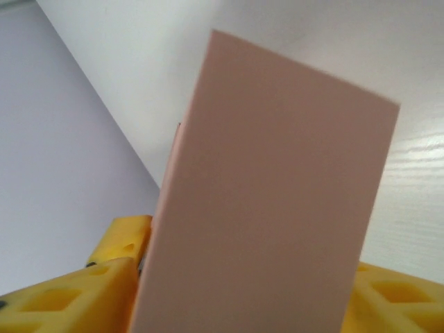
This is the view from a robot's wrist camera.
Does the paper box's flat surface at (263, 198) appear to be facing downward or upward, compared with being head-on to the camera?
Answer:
Downward
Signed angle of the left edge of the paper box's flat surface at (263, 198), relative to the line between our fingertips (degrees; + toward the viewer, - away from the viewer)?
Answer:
5
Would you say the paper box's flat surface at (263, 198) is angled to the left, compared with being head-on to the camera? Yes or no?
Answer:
No
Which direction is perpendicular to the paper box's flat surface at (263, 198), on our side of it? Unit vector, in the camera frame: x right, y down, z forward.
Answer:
(0.08, 0.09, -0.99)
